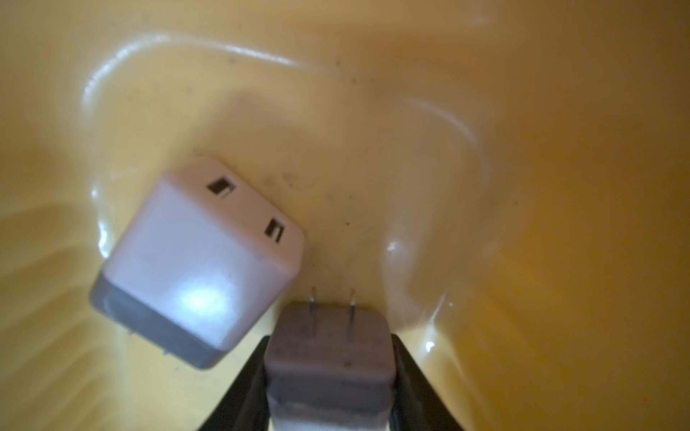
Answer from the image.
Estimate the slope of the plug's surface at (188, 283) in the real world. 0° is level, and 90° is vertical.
5°

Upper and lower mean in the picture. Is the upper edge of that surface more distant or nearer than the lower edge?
nearer

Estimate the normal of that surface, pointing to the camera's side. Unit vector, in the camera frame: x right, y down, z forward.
(0.08, 0.30, -0.95)

